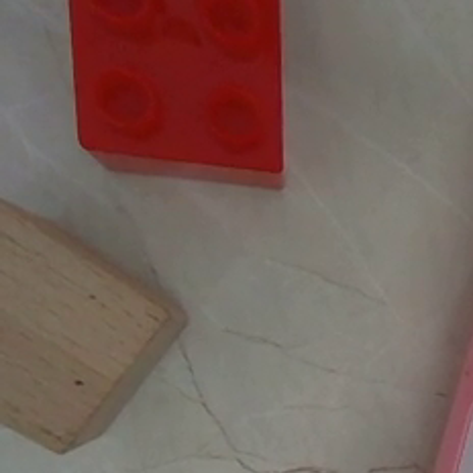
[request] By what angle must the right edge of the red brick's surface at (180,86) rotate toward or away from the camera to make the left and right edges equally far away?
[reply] Turn it away from the camera by 4 degrees
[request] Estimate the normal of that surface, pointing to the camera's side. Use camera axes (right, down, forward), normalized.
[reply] x=-0.03, y=-0.02, z=-1.00
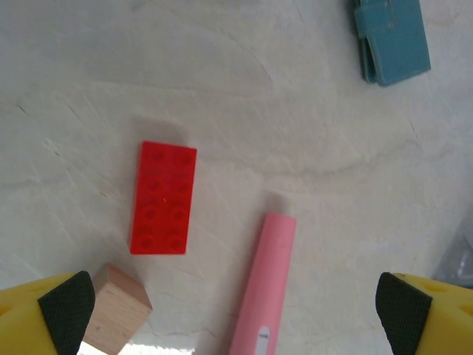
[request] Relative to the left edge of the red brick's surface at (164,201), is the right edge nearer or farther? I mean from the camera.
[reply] Farther
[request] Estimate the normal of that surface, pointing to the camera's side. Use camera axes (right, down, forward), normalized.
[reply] x=0.44, y=0.06, z=-0.90
